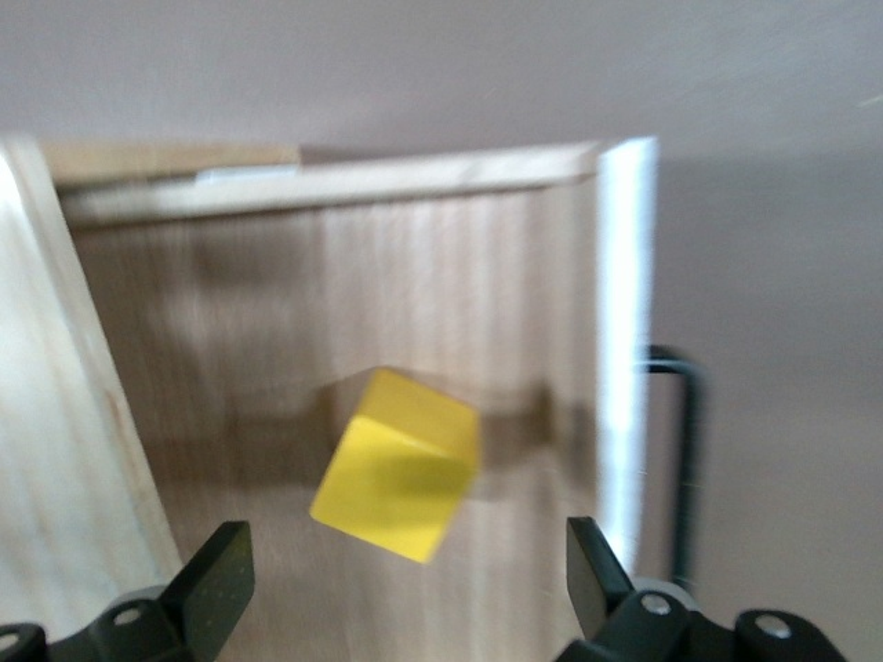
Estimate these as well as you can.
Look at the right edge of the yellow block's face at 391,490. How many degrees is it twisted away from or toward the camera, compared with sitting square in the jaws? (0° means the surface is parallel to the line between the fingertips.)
Toward by 5°
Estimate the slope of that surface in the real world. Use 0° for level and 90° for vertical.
4°
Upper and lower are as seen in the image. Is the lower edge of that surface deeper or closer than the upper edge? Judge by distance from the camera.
Deeper
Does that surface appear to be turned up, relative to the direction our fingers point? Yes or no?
No
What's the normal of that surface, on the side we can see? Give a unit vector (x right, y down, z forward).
[-0.08, 0.36, -0.93]
